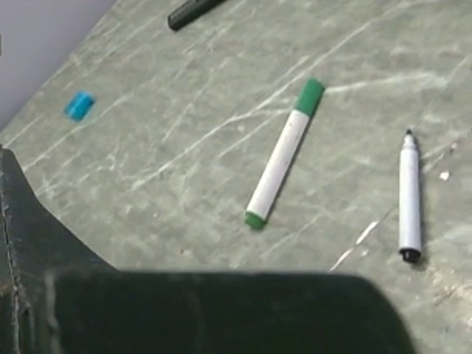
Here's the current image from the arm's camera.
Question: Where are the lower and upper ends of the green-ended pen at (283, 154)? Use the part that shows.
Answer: (249, 226) and (317, 80)

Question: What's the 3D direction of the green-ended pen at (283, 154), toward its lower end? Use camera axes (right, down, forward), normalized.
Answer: [-0.40, 0.84, -0.36]

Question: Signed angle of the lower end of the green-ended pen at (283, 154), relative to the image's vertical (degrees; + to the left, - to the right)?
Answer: 25

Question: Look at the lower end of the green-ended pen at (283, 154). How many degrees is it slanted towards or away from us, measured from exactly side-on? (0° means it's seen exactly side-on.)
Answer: 25° towards

